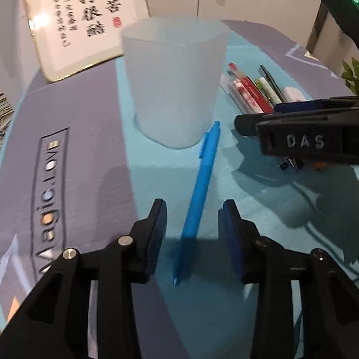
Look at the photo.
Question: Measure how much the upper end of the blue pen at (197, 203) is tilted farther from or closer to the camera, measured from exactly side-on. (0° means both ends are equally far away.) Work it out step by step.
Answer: Ends: upper (215, 120); lower (177, 285)
Axis, lower to upper (right, down, forward): [0.25, -0.88, 0.40]
Result: 22° farther from the camera

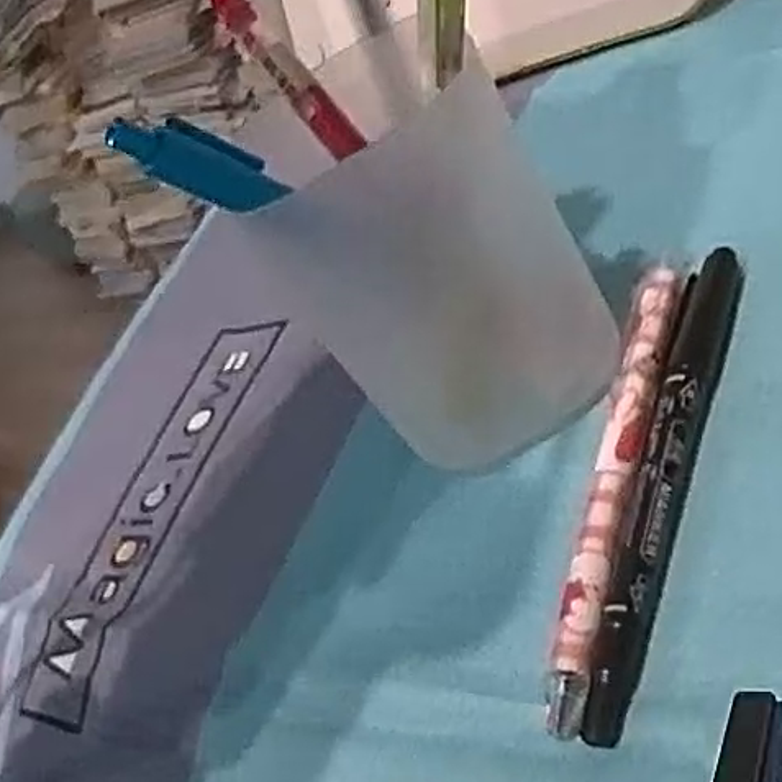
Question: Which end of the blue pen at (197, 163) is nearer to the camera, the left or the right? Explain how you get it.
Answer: Ends: right (287, 199); left (107, 128)
Axis, left to right (right, down, forward): [0.72, 0.17, 0.68]
Result: The left end

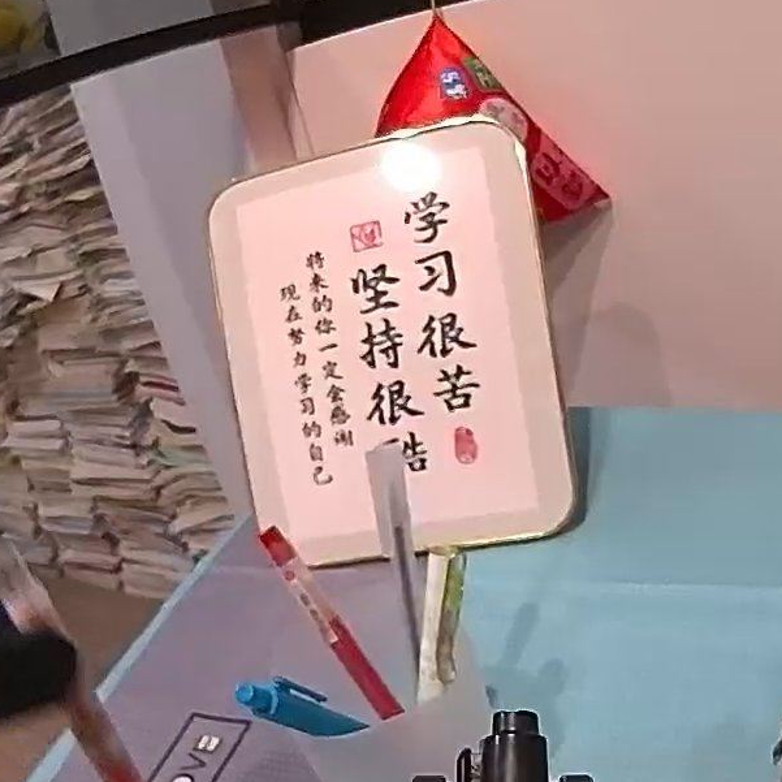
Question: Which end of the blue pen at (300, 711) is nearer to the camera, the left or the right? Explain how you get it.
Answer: Ends: right (366, 732); left (235, 689)
Axis, left to right (right, down, forward): [0.53, 0.51, 0.67]
Result: The left end

